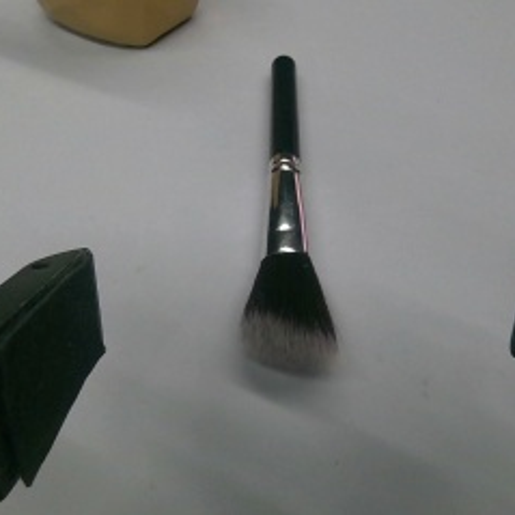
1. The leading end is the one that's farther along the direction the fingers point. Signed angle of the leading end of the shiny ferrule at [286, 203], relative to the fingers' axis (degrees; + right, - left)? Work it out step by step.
Ends: upper [284, 153]; lower [287, 252]
Axis, lower to upper (right, down, forward): (0.01, -0.79, 0.62)
Fingers: (0.02, -0.31, 0.95)
Result: 0
